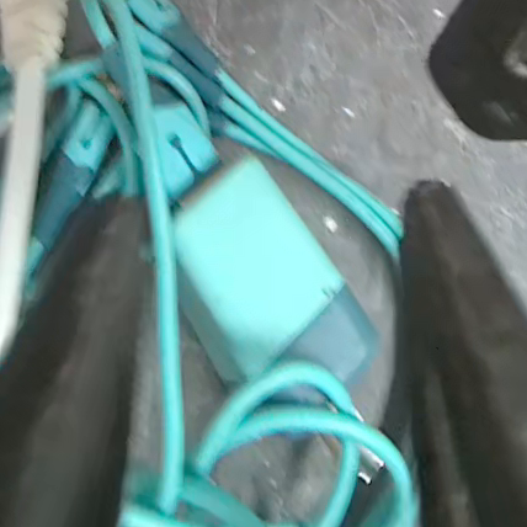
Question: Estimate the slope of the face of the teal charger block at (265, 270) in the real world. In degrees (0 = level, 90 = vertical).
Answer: 2°.

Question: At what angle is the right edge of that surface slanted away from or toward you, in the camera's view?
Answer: 6° away from me.

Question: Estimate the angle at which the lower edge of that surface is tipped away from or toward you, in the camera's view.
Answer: 3° toward me.

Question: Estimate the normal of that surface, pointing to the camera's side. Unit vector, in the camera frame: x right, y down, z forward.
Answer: (0.10, -0.05, -0.99)

